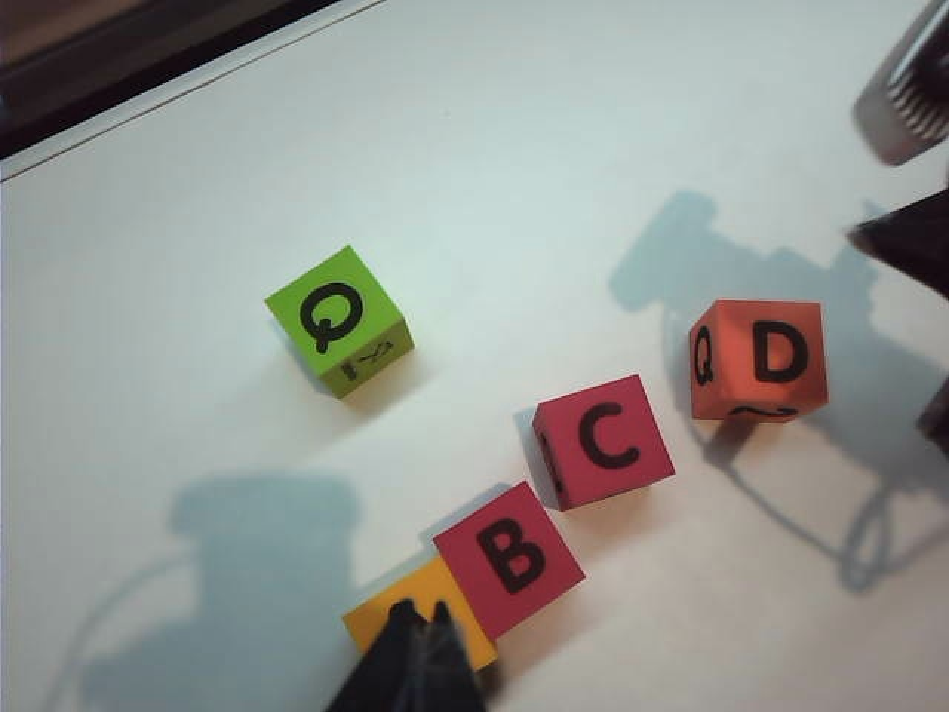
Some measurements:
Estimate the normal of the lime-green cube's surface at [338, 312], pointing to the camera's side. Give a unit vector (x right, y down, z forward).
[-0.03, -0.27, -0.96]
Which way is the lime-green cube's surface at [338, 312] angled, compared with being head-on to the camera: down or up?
up
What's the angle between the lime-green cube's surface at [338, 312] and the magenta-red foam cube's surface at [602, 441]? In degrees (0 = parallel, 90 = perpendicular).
1 degree
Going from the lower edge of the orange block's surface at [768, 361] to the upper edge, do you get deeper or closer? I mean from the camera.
deeper
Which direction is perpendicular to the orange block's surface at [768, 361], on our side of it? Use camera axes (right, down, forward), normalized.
[-0.05, -0.27, -0.96]
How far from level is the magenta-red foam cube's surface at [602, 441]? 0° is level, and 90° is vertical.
1 degree
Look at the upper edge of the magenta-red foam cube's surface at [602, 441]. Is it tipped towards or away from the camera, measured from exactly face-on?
away
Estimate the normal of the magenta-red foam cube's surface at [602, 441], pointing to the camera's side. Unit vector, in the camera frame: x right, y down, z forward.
[-0.05, -0.28, -0.96]
